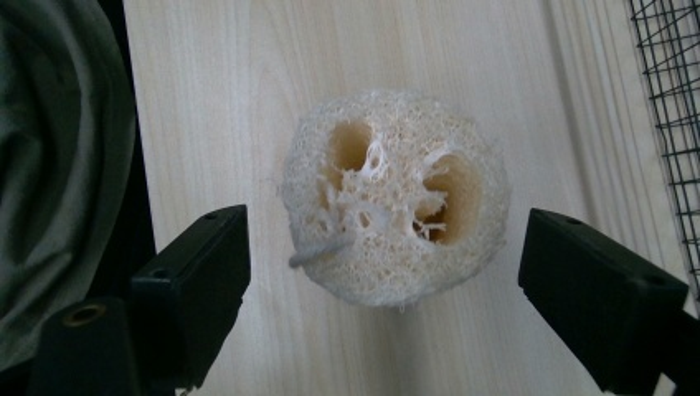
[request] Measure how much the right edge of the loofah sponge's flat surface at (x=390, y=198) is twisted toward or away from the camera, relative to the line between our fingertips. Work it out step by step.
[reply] Normal (right, down, forward): (-0.01, -0.27, -0.96)
Line between the fingertips: (1.00, 0.01, 0.01)
Result: 1° toward the camera
